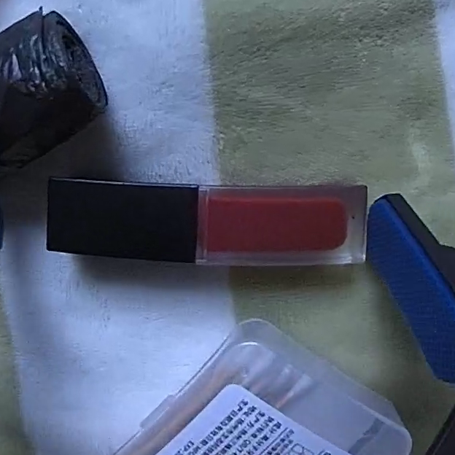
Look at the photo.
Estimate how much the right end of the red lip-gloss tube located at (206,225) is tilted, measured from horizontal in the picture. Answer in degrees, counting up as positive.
-3
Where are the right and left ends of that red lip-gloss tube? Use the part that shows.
(366,228) and (46,209)
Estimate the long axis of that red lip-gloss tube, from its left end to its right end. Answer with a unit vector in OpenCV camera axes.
(1.00, 0.06, 0.01)
